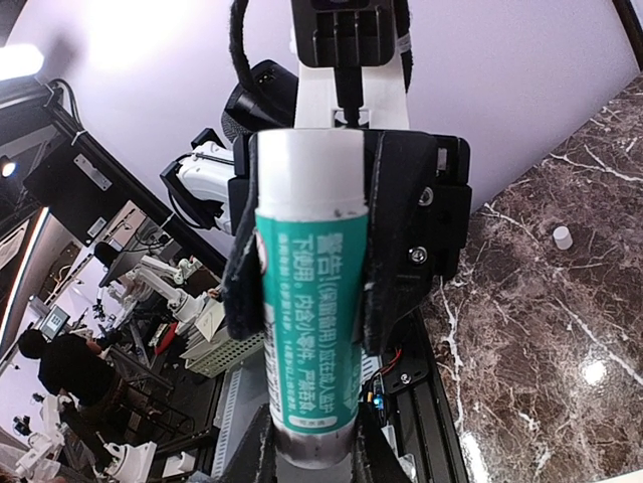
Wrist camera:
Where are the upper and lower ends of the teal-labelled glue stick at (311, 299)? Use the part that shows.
(311, 129) and (311, 468)
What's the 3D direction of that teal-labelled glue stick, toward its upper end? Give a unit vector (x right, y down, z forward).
[0.01, -0.97, -0.23]
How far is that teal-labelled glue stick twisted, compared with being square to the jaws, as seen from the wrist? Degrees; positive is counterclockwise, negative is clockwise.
0
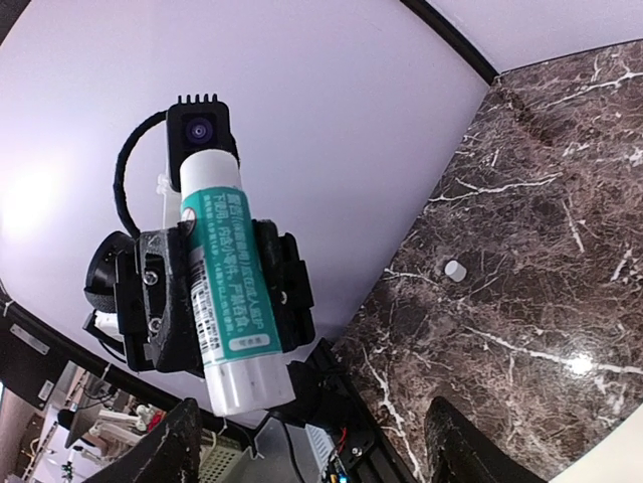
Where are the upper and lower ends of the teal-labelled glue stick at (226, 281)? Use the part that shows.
(207, 149) and (254, 411)
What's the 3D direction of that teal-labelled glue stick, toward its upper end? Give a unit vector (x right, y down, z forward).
[-0.25, -0.91, 0.33]
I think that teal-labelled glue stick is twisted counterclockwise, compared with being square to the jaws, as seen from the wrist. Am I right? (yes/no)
yes
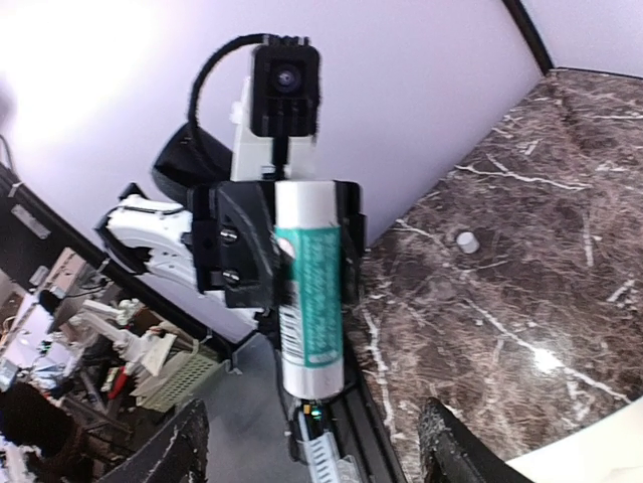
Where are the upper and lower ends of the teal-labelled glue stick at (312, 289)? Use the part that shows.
(310, 179) and (314, 399)
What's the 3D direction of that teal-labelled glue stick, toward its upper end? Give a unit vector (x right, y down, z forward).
[-0.01, -0.99, -0.11]
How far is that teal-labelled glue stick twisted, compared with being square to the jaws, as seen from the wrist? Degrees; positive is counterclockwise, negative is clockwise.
1
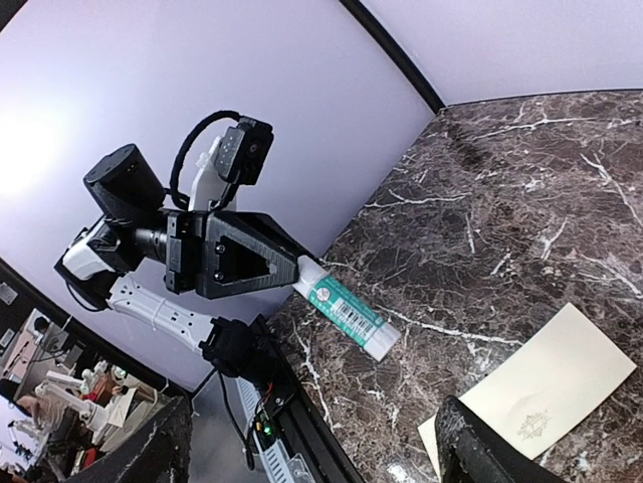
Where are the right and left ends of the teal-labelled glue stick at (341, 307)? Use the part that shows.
(391, 348) and (293, 265)
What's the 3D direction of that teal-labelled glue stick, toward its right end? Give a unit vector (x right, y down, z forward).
[0.75, 0.60, -0.28]
